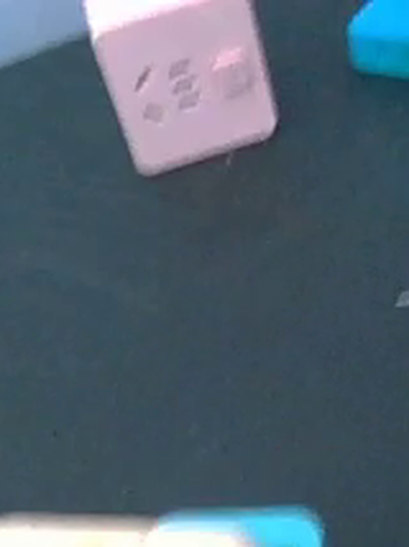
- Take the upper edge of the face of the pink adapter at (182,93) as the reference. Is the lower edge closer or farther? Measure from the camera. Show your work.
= Normal (right, down, forward): x=0.14, y=0.54, z=-0.83
Result: Farther.
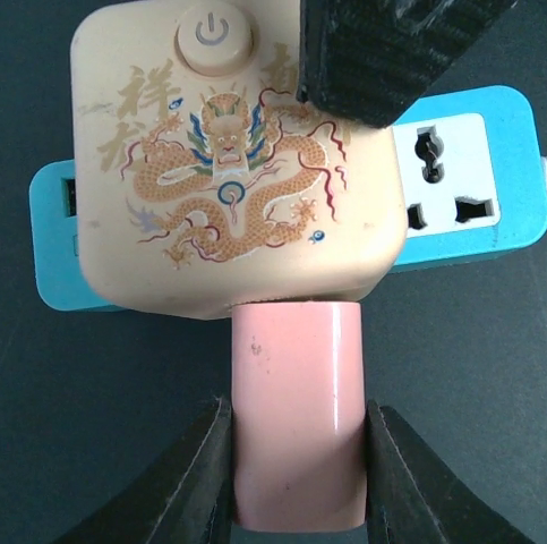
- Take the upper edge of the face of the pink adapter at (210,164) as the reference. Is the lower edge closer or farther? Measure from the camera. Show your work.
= Normal (right, down, forward): x=-0.13, y=-0.12, z=-0.98
Result: Closer.
